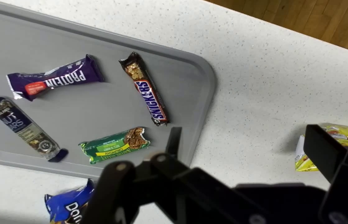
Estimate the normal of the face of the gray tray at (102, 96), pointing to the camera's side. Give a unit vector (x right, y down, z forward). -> x=-0.05, y=0.46, z=-0.89
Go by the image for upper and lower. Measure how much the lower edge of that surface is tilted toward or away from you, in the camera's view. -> 25° away
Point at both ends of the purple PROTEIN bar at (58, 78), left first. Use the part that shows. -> (11, 91) and (99, 66)
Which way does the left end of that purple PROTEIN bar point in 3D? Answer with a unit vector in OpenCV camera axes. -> x=-0.96, y=0.29, z=0.06
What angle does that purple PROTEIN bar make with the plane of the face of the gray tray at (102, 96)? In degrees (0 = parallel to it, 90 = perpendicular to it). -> 7°
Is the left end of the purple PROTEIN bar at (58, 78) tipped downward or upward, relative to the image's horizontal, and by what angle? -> 16° down
